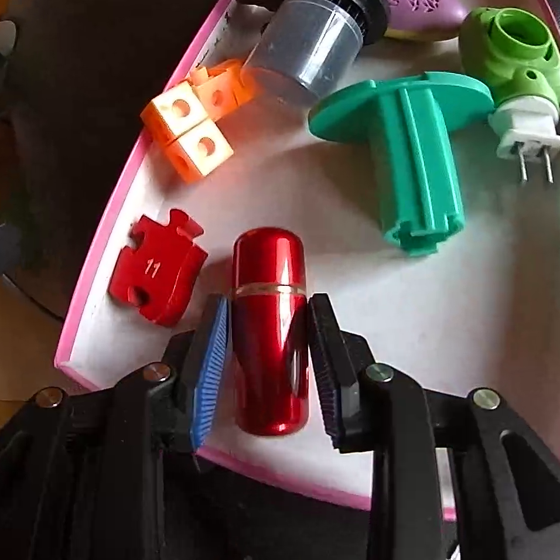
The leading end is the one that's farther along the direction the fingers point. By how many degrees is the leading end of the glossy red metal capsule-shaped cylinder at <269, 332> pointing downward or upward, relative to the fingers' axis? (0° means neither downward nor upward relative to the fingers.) upward by 55°
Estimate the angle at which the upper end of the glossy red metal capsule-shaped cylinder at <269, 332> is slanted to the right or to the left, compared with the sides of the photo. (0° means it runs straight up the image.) 0°
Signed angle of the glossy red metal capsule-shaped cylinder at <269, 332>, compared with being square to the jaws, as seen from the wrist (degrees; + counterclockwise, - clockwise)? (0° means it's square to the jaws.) 0
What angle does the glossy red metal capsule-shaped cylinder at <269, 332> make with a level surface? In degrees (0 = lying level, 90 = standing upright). 3°
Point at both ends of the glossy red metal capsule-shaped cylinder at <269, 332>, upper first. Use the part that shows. <269, 226> and <269, 436>
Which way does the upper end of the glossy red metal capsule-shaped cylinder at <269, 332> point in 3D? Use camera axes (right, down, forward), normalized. [-0.01, -0.99, 0.15]
